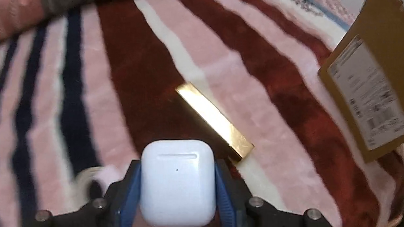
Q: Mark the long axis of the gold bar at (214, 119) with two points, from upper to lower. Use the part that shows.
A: (180, 84) and (248, 153)
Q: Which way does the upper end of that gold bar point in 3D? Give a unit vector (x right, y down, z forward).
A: x=-0.68, y=-0.69, z=0.25
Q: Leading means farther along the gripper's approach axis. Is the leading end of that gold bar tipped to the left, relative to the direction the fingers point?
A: Yes.
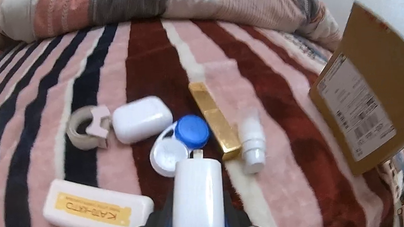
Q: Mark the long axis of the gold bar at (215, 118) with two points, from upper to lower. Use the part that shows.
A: (193, 81) and (236, 156)
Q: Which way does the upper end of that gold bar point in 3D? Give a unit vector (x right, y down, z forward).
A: x=-0.39, y=-0.71, z=0.59
